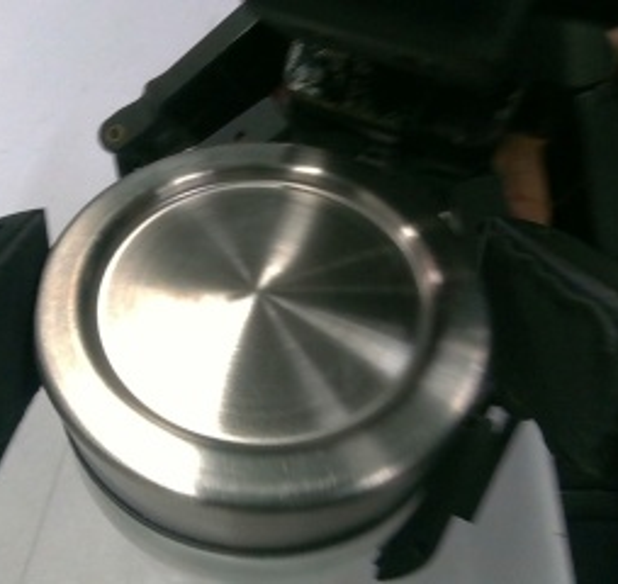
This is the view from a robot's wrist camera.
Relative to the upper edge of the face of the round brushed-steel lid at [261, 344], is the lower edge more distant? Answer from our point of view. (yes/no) No
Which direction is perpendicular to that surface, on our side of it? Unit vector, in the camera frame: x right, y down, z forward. x=0.13, y=-0.55, z=-0.83
